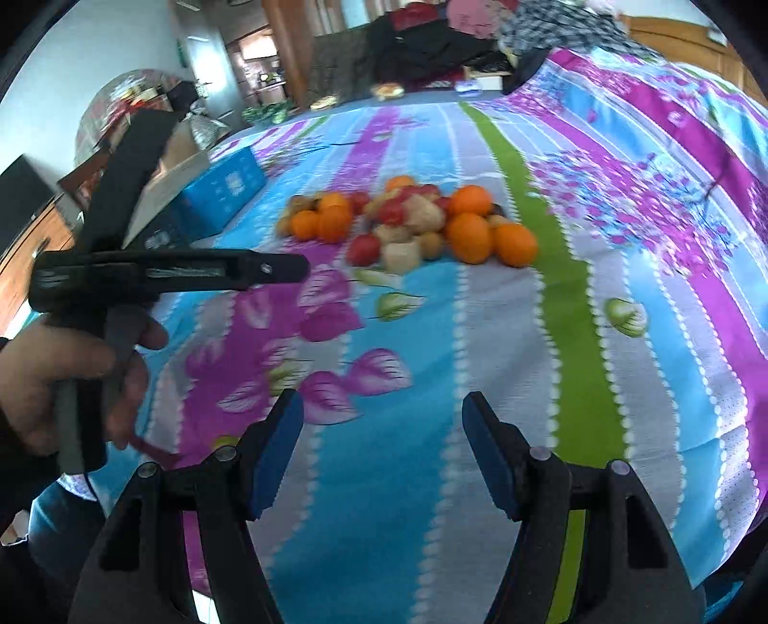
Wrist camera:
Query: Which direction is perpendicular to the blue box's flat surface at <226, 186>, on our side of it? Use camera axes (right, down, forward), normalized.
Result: (0.97, -0.08, -0.24)
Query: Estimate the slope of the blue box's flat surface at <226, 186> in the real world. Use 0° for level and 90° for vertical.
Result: 86 degrees
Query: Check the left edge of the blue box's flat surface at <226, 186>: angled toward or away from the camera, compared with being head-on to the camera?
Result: Toward the camera
